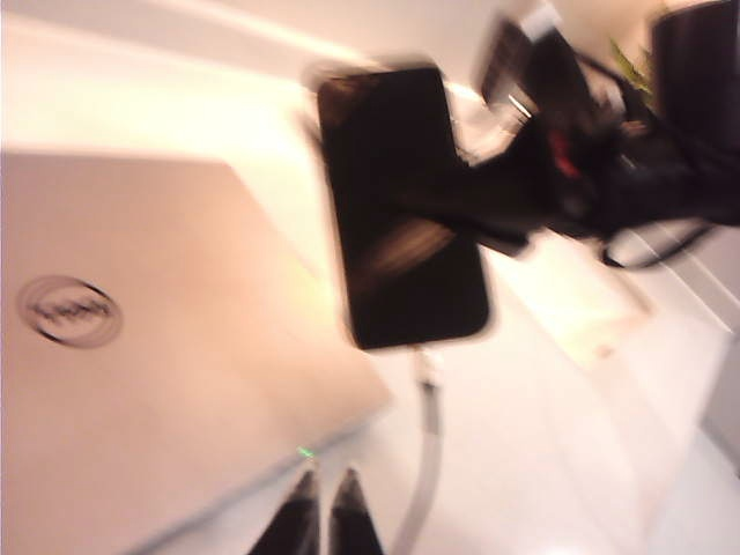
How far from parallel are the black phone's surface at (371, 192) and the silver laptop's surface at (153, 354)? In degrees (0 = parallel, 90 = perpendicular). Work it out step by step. Normal (right, down, forward): x=0.13, y=-0.08, z=-0.99
Other normal: x=0.55, y=-0.62, z=-0.56
Result: 48 degrees
